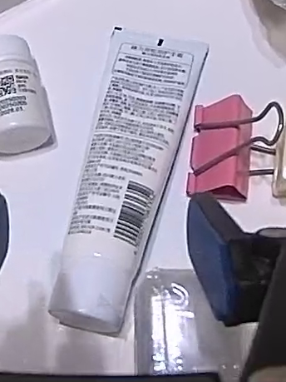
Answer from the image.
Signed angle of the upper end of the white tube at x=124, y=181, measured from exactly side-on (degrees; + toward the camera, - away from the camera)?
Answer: -28
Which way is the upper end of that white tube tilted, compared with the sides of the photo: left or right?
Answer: Right
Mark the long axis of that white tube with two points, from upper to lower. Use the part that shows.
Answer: x=167, y=33 and x=80, y=328
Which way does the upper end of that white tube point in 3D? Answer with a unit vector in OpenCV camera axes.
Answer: (0.24, -0.87, 0.43)
